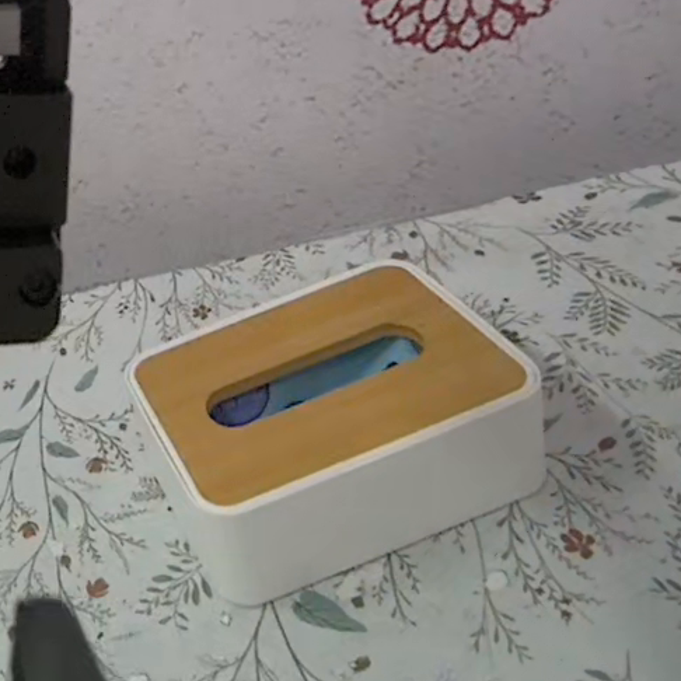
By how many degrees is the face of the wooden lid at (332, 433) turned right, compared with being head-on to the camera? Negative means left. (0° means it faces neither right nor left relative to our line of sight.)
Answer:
-7
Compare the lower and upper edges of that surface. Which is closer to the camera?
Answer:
Lower.
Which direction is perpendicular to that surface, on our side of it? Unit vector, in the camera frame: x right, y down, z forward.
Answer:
(-0.09, -0.78, -0.62)
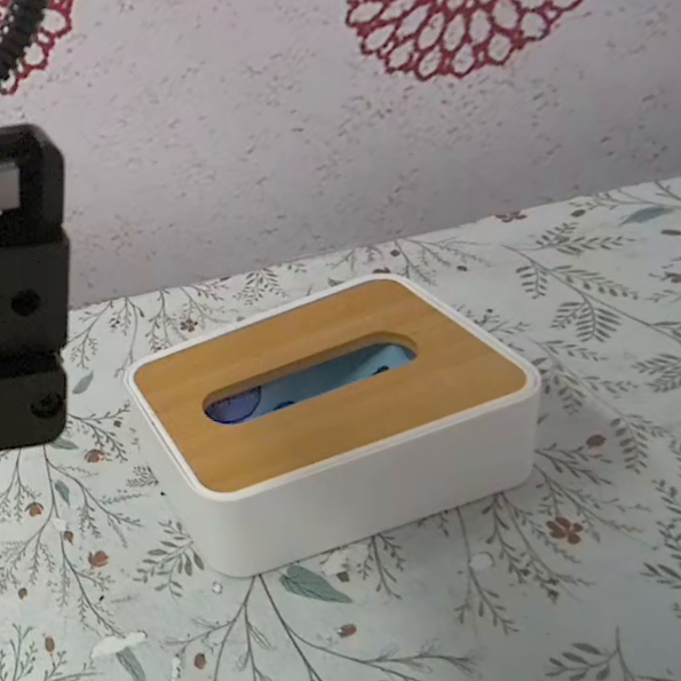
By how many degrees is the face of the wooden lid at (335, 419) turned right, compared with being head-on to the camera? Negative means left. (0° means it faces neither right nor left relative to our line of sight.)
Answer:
-1
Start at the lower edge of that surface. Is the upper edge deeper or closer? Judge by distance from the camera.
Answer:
Deeper.
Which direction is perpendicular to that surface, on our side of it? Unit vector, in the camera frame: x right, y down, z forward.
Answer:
(-0.03, -0.79, -0.61)
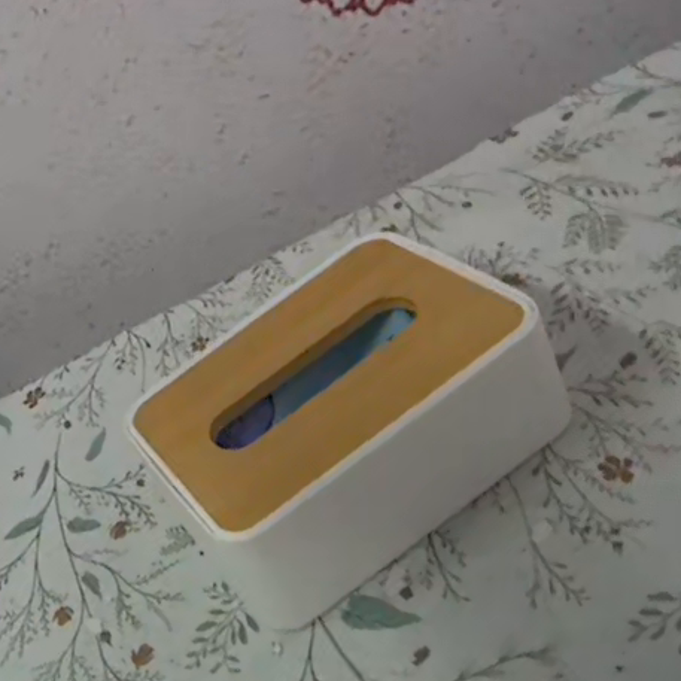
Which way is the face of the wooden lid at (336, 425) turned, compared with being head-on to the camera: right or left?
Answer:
Left.
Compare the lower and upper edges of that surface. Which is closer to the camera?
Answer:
Lower.
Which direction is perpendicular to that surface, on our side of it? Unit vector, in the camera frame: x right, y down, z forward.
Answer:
(-0.31, -0.74, -0.60)
